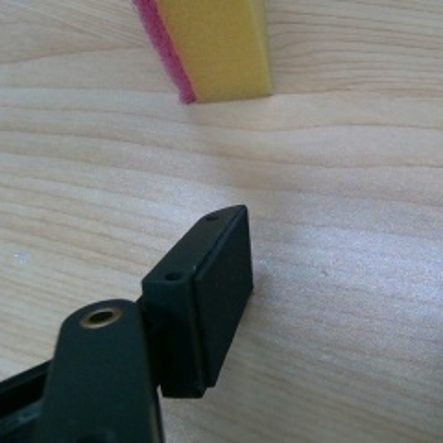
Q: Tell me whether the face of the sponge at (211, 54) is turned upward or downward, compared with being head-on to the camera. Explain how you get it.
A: Normal (right, down, forward): (0.02, 0.88, -0.47)
Result: down
